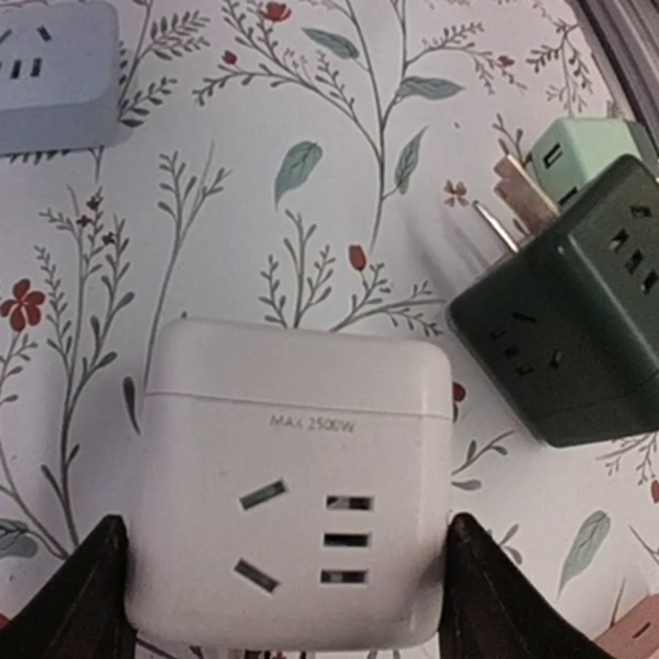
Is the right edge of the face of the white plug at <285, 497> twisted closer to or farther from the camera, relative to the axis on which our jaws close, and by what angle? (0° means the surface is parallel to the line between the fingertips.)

6° farther.

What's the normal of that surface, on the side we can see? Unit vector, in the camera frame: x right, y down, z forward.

[0.18, -0.22, -0.96]

